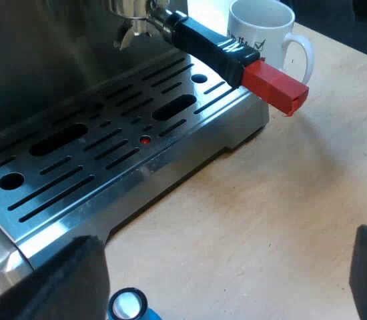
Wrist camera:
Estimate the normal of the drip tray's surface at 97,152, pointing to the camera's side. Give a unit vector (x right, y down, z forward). (0.03, -0.69, -0.72)
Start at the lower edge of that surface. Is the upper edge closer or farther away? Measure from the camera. Farther away
